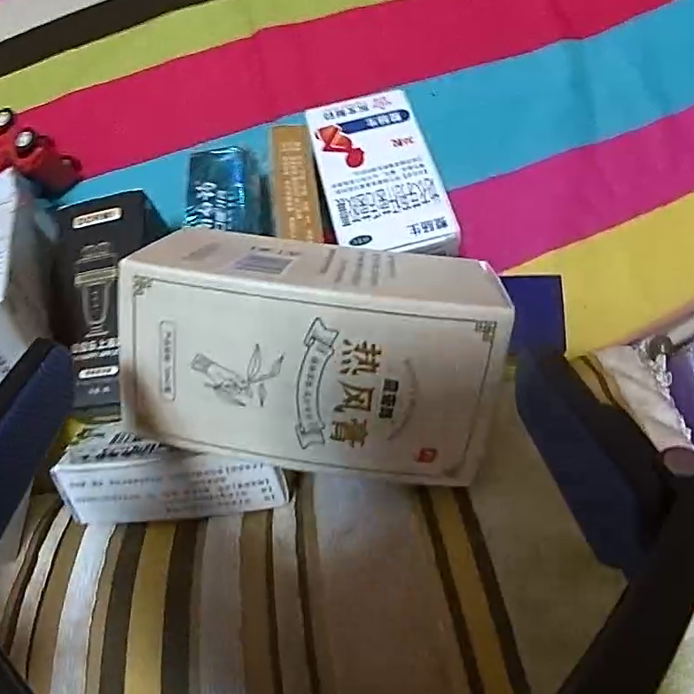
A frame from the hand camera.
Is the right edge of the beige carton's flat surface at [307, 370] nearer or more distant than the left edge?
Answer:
Nearer.
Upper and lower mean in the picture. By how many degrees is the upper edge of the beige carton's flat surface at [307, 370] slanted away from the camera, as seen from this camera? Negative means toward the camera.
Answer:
-23
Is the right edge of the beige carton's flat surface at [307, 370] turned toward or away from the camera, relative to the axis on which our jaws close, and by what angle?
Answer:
Toward by 10 degrees.
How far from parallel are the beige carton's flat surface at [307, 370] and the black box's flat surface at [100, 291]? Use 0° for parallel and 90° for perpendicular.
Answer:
37 degrees.
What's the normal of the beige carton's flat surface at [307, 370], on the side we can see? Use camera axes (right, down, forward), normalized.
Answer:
x=-0.08, y=0.35, z=-0.93
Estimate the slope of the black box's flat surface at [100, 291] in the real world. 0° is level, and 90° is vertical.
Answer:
2 degrees.
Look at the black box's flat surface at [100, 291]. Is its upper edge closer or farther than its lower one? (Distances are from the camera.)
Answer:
Farther.
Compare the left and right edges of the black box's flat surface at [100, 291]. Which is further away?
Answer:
Left.
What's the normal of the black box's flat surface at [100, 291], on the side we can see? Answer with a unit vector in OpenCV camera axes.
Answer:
x=-0.07, y=-0.29, z=-0.95
